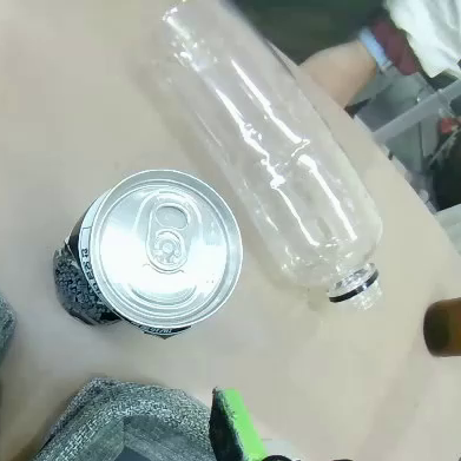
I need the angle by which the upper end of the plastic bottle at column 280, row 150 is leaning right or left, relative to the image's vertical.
left by 29 degrees
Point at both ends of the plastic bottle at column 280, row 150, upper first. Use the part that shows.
column 182, row 2 and column 355, row 312
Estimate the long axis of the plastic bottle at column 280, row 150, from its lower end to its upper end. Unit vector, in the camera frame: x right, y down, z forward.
[-0.47, -0.88, -0.09]
